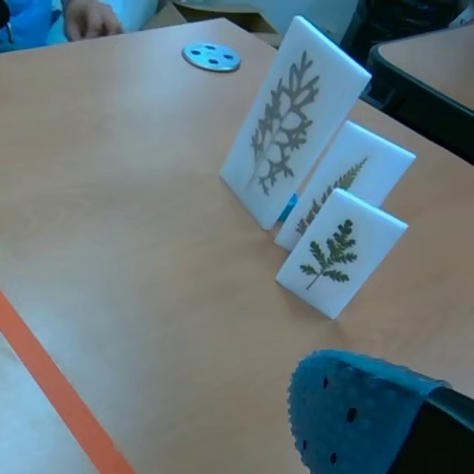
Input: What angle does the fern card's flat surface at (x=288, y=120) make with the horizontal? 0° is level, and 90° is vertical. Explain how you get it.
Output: Normal (right, down, forward): x=-0.75, y=0.03, z=-0.67
Up: x=0.35, y=-0.73, z=-0.59
Result: 84°
